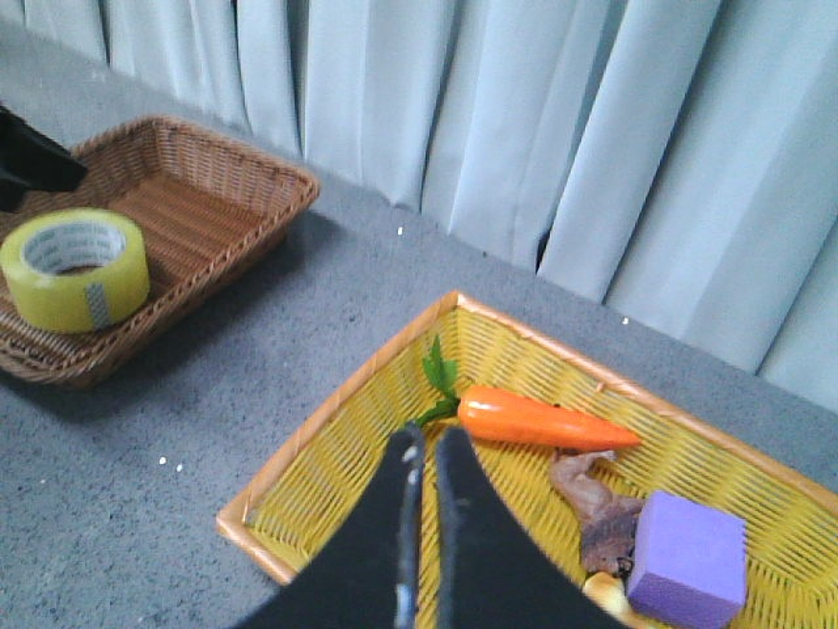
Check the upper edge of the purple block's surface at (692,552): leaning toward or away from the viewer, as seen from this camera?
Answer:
away
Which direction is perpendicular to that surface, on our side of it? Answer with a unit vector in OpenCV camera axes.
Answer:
x=0.06, y=-0.71, z=-0.70
